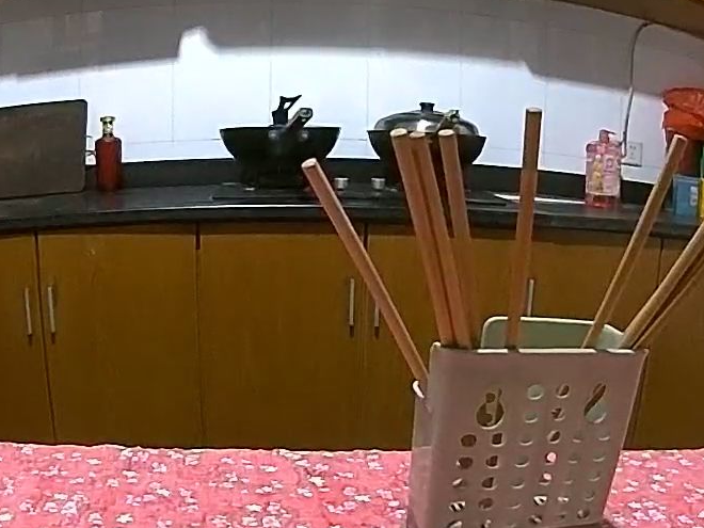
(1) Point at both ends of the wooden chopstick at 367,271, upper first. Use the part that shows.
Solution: 306,161 and 426,383
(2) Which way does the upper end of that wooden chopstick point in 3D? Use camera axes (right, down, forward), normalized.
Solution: [-0.42, -0.75, -0.51]
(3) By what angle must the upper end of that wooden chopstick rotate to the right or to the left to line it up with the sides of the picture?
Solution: turn it 29° to the right
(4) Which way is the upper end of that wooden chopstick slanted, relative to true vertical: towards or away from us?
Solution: towards us
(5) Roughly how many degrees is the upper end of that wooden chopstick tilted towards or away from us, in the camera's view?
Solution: 33° towards us
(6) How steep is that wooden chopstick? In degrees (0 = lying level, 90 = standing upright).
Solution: 54°
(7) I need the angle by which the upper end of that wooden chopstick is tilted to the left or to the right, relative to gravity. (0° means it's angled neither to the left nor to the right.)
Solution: 28° to the left
